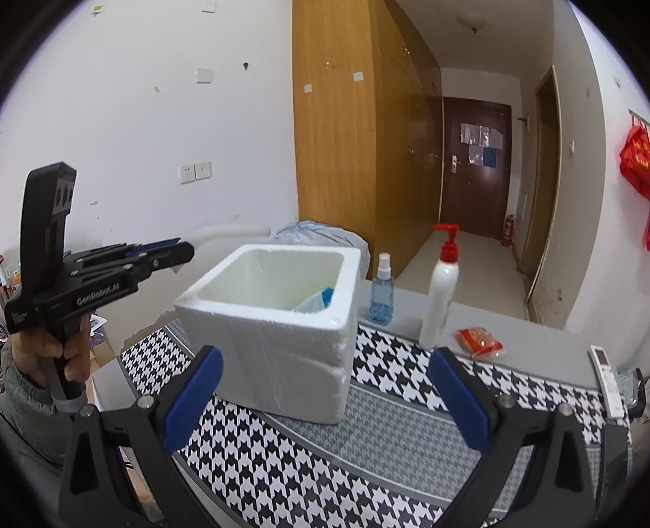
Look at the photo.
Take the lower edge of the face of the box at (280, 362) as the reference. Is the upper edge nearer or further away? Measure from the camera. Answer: Nearer
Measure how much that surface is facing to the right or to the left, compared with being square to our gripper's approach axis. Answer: 10° to the left
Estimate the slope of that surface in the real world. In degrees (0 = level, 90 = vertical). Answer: 90°
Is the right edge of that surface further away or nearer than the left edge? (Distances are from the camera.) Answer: Nearer
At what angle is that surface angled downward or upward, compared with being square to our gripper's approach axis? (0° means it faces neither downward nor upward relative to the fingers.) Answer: 13° downward
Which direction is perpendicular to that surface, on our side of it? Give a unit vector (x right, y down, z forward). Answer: x=-0.18, y=0.41, z=-0.89
